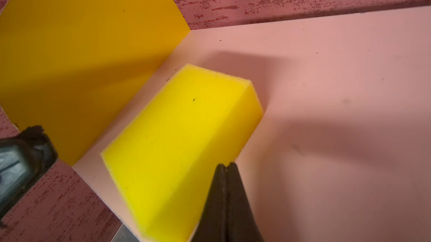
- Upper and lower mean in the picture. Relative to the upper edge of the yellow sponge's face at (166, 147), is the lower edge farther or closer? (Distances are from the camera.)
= Closer.
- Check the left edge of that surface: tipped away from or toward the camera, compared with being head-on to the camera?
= Away.
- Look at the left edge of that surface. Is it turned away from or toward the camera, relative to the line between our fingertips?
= Away.
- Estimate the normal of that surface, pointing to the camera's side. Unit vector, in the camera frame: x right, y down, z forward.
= x=-0.40, y=-0.55, z=-0.73
